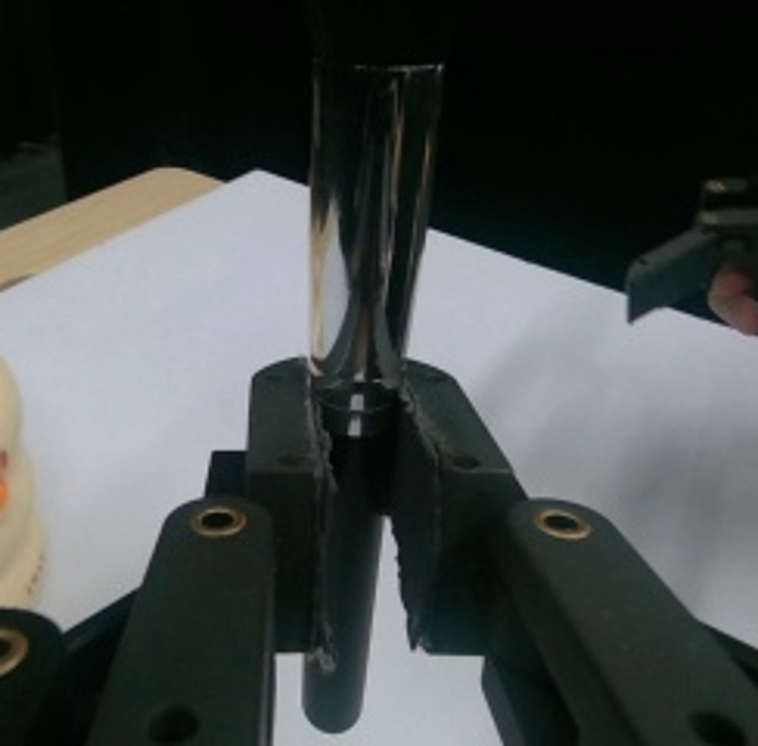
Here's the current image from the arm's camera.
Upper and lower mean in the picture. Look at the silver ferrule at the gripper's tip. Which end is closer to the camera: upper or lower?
the upper end
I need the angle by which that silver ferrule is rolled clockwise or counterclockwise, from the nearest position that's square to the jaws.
clockwise by 2°
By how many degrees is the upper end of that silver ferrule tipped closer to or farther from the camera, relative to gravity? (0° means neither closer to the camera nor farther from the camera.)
farther from the camera by 5°
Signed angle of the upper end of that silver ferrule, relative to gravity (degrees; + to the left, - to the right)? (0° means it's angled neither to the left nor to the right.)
5
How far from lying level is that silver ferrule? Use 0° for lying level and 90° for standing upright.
83°
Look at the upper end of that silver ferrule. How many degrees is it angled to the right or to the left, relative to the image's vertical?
to the right by 6°
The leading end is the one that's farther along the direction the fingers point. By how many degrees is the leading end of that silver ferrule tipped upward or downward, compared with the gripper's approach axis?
downward by 75°
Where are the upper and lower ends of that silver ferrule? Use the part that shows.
(382, 63) and (345, 435)
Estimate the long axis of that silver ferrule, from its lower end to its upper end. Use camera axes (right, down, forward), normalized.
(0.11, -0.84, -0.53)
